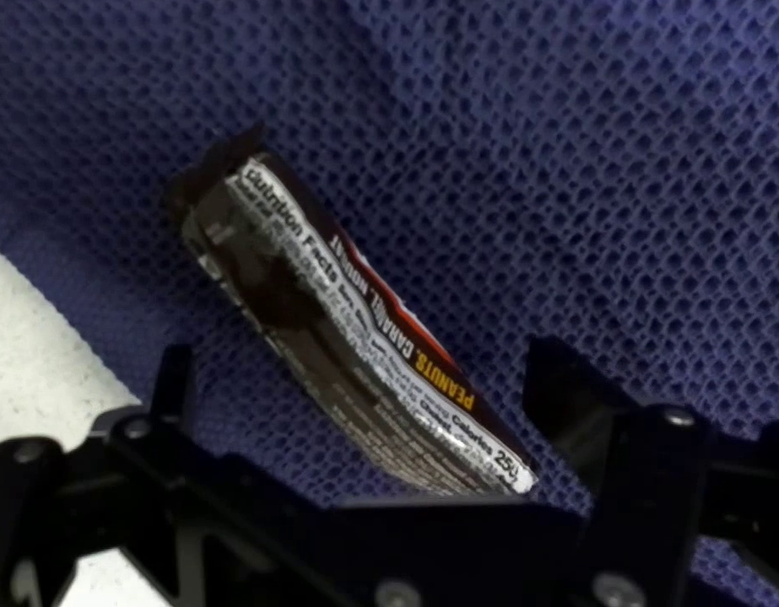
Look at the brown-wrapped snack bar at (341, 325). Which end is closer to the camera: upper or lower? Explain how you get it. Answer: Ends: upper (198, 158); lower (501, 511)
Axis, lower to upper (right, down, forward): x=-0.58, y=-0.72, z=-0.37
Result: The upper end.
